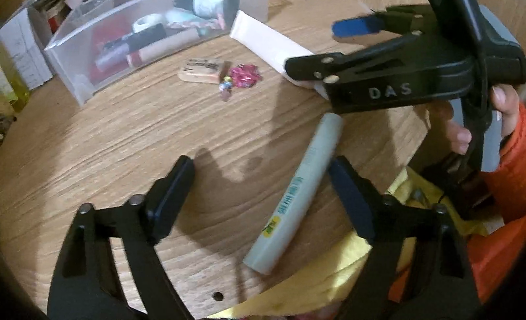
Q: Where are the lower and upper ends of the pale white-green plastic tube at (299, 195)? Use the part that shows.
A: (254, 270) and (336, 114)
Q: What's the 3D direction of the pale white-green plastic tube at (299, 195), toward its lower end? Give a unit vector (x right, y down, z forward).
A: x=-0.49, y=0.83, z=-0.25
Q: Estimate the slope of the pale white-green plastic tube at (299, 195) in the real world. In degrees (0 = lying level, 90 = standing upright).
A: 7 degrees
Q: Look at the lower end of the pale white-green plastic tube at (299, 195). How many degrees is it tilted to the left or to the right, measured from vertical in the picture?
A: to the left by 28 degrees
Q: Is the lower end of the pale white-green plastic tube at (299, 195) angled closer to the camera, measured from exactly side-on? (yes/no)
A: yes
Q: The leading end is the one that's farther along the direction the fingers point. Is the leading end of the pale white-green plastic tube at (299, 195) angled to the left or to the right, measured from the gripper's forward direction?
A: to the right
